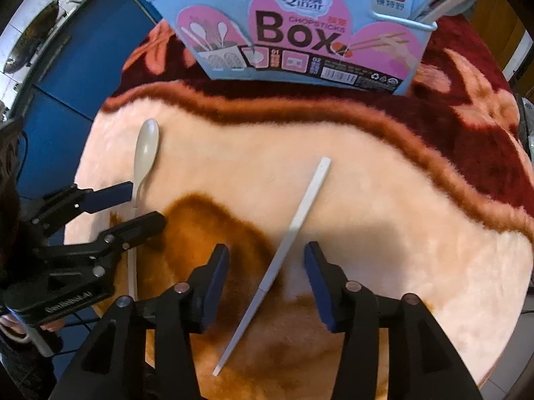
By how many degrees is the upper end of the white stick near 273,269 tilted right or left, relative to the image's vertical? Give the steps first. Ends: upper 326,157; lower 212,374
Result: right by 28°
